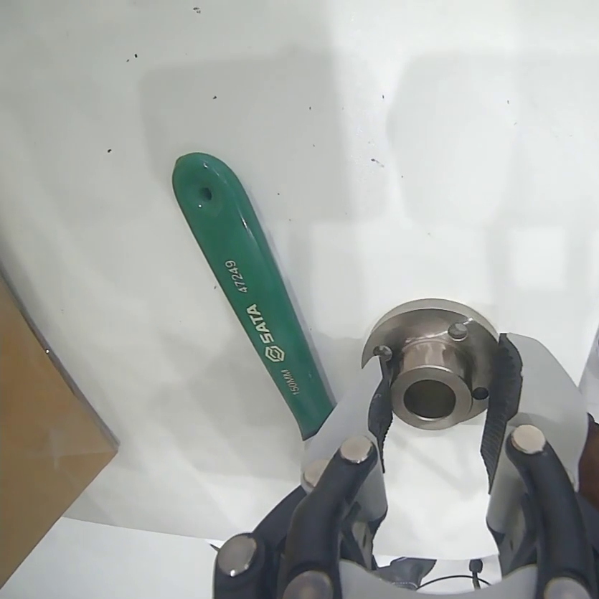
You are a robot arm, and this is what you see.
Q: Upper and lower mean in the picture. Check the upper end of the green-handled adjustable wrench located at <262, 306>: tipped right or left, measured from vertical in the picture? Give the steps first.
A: Ends: upper <191, 153>; lower <323, 430>
Result: left
